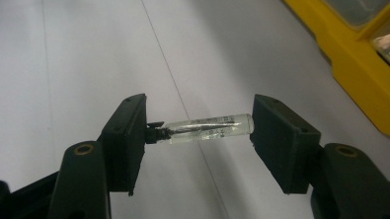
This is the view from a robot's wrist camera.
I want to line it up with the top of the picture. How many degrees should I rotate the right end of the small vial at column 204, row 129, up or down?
turn it down by 8 degrees

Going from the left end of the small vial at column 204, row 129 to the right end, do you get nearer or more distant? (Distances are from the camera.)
more distant

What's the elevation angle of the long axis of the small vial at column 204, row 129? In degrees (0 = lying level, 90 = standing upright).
6 degrees

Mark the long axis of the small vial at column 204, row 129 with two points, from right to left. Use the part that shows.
column 253, row 123 and column 157, row 135

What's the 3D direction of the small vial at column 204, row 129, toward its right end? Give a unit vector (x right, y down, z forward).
[0.97, -0.12, 0.21]

